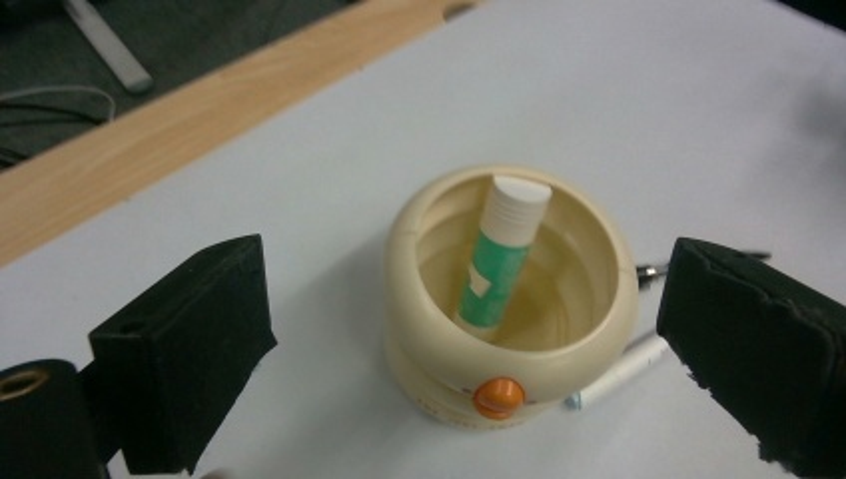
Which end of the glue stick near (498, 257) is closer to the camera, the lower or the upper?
Upper
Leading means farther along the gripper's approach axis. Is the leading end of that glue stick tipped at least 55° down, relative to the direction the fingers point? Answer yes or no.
Yes
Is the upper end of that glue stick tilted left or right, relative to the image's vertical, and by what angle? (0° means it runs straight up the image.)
Right by 18°
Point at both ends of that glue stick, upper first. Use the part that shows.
(524, 179) and (472, 336)
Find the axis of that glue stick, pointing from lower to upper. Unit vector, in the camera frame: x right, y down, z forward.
x=0.12, y=-0.75, z=-0.65
